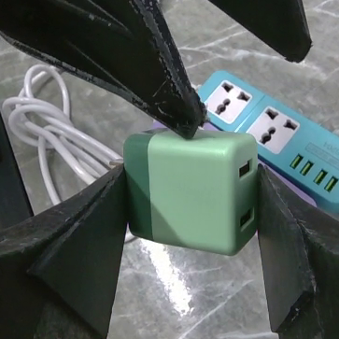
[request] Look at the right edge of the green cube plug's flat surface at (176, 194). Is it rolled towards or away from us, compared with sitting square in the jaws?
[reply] towards
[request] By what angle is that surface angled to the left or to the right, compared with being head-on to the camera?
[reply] 31° left
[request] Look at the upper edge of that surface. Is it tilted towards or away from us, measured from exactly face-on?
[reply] towards
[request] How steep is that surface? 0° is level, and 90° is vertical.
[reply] 38°
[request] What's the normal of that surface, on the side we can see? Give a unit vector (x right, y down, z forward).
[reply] x=-0.49, y=0.29, z=-0.82
